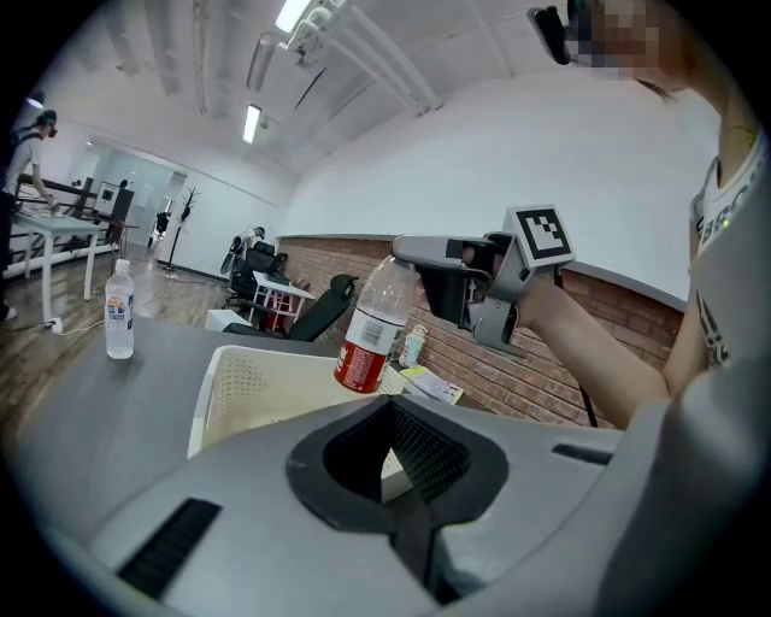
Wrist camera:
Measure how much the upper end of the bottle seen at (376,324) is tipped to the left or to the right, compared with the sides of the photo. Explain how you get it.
Ends: upper (402,260); lower (351,389)
Result: 22 degrees right.
